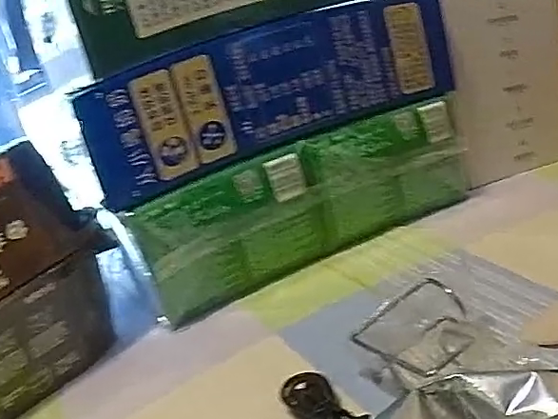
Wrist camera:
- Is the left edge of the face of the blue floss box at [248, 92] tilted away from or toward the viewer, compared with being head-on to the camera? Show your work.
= Normal (right, down, forward): x=0.39, y=0.13, z=-0.91
Result: Toward.
